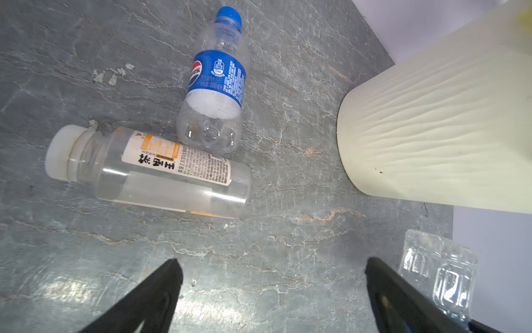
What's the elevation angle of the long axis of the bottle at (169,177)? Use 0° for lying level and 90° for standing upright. 2 degrees
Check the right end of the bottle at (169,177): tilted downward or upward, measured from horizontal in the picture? Down
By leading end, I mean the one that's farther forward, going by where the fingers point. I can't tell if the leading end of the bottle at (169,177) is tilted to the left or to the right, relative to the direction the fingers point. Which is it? Right
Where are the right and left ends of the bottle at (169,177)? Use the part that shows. (248,195) and (47,149)
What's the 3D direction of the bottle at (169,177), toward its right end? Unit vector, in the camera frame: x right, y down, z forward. (0.86, 0.26, 0.45)
